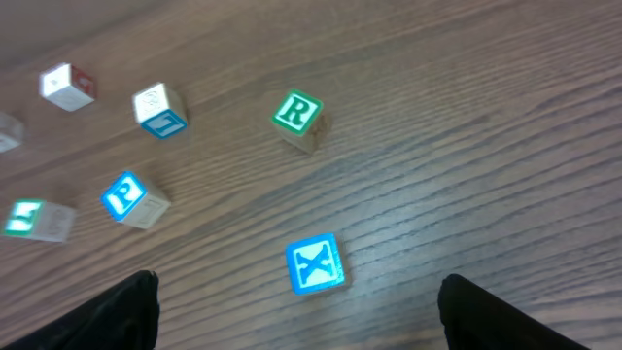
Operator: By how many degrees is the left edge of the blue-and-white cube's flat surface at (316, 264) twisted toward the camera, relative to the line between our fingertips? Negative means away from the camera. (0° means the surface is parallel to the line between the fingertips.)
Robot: -13
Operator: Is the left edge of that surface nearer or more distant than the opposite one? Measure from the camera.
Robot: More distant.
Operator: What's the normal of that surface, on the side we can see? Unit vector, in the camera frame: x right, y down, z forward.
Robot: x=-0.23, y=-0.34, z=-0.91
